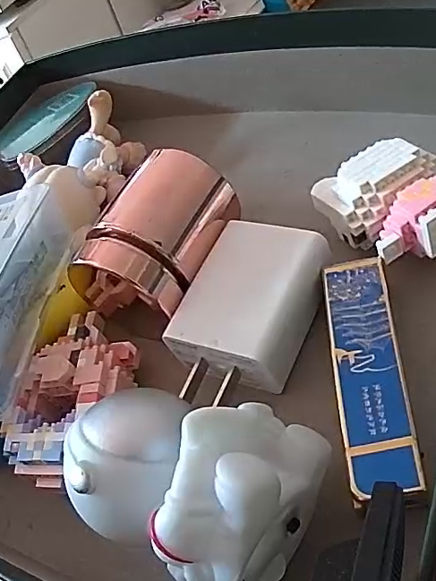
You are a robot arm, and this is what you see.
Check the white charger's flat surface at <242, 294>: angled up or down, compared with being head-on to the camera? Up.
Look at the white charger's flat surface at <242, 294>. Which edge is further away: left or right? The left edge.
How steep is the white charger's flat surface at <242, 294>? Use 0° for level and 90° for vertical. 3°.
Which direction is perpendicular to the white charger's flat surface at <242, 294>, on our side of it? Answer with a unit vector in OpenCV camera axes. [-0.33, -0.58, -0.74]
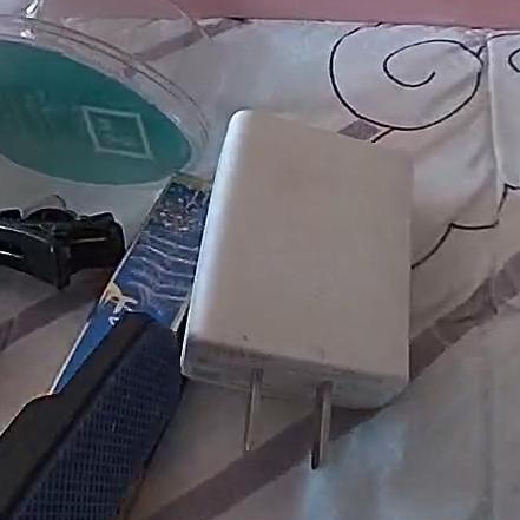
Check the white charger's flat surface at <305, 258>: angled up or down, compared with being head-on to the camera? Up.
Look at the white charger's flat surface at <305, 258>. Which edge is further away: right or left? The right edge.
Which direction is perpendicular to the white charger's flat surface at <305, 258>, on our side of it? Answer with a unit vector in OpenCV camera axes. [0.22, -0.44, -0.87]
